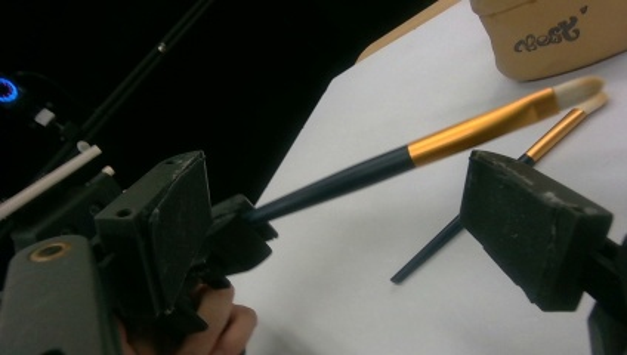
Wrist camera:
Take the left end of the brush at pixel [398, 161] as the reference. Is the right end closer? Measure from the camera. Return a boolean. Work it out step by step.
Ends: right [603, 81]; left [244, 221]
Axis, left to right (right, down, forward): (0.78, -0.33, -0.54)
Result: true
